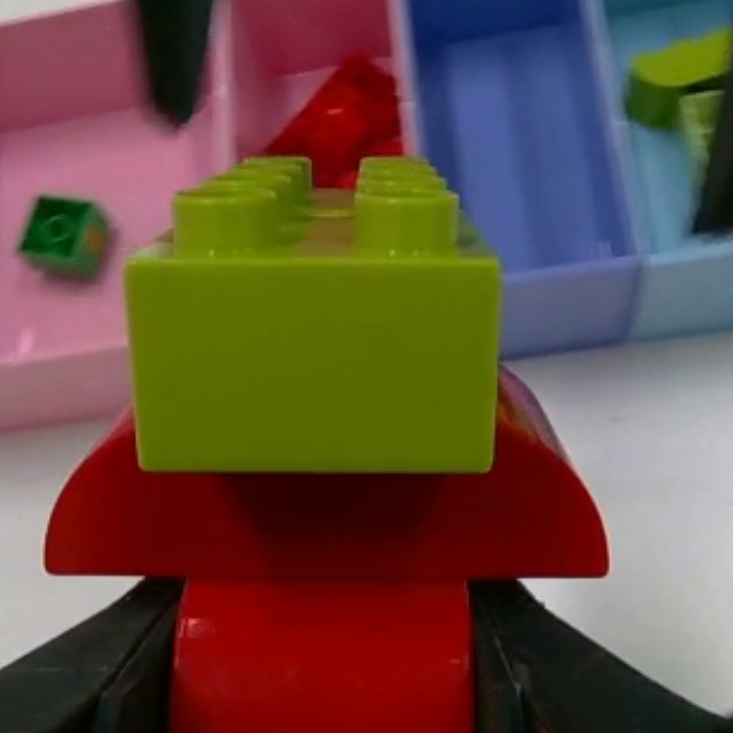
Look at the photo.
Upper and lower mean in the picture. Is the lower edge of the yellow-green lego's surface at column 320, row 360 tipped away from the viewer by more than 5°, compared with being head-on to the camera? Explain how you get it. Normal (right, down, forward): [0.01, 0.35, -0.94]
Result: Yes.
